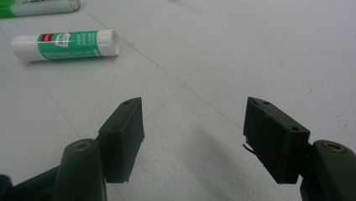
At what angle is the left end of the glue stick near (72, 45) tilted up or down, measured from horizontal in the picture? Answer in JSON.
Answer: {"direction": "down", "degrees": 4}
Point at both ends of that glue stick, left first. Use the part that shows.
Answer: (12, 49) and (119, 42)
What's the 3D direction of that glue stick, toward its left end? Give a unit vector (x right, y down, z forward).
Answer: (-1.00, 0.06, 0.00)
